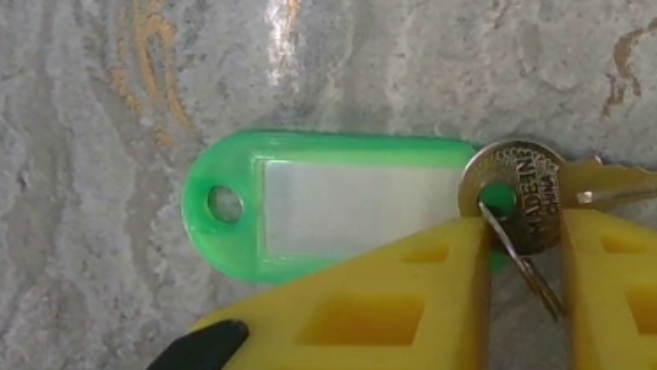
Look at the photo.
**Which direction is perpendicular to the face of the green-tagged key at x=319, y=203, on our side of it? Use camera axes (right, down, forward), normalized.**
[-0.27, 0.41, -0.87]

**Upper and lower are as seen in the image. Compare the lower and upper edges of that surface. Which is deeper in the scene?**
lower

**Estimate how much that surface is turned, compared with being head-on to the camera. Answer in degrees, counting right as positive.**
-18

